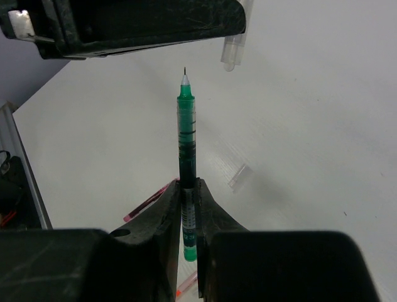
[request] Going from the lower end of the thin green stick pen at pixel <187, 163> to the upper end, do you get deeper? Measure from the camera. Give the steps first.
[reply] Ends: upper <185, 67>; lower <189, 261>
Axis, lower to upper (right, down, forward): [0.00, -0.93, -0.37]
Result: No
